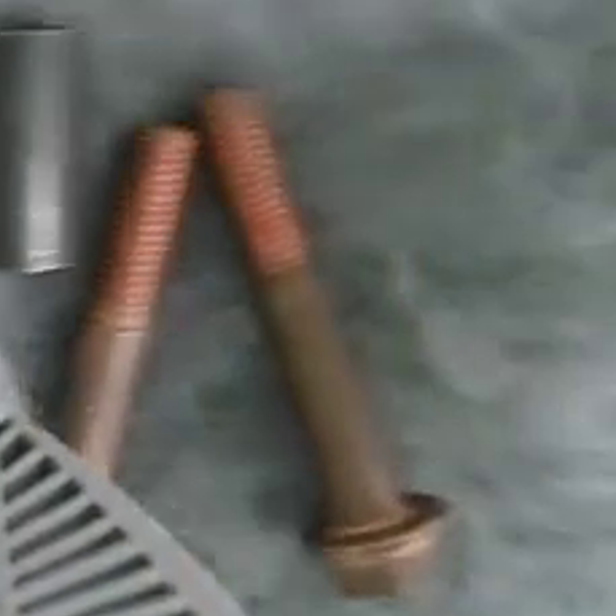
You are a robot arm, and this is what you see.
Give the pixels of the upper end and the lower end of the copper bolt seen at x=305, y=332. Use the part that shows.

x=219, y=90 and x=398, y=593

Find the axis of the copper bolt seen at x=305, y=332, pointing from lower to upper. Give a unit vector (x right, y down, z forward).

x=-0.30, y=-0.95, z=-0.09

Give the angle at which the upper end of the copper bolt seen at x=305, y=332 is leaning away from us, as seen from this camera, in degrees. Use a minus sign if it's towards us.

-6

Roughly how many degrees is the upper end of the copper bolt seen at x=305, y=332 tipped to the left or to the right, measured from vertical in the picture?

to the left by 20°

